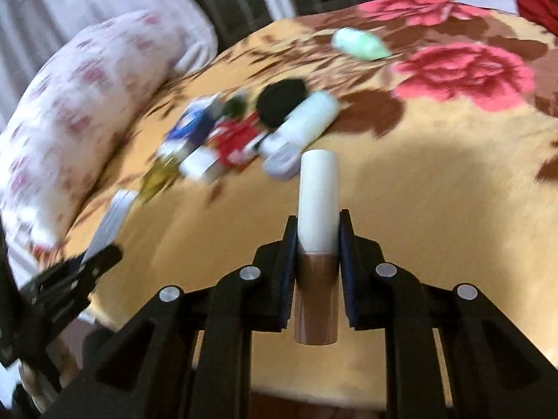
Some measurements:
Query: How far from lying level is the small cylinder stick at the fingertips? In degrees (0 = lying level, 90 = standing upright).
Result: 29°
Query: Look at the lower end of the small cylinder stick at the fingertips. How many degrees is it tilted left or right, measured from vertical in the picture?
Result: 2° left
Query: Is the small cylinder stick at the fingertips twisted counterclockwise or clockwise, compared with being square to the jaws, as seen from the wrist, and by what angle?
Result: 2° clockwise
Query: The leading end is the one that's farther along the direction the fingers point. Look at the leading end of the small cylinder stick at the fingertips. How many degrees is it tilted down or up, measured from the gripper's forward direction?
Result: 56° up
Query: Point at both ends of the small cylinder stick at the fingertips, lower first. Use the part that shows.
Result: column 314, row 346 and column 320, row 149
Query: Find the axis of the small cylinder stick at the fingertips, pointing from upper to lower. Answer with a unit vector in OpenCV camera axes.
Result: (-0.07, 0.99, -0.12)
